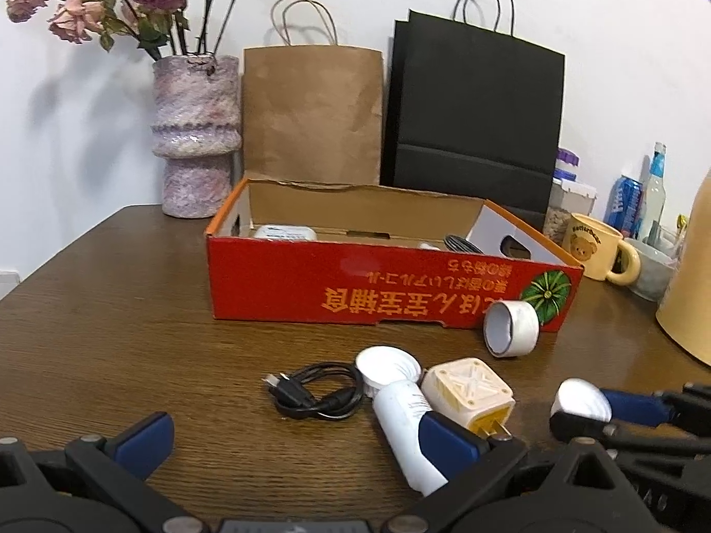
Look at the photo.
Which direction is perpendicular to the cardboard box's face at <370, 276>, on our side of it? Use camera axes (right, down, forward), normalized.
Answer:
x=0.13, y=0.45, z=-0.88
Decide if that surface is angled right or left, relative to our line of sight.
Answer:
Right.
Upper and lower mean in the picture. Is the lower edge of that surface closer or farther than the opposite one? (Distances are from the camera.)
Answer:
Farther.
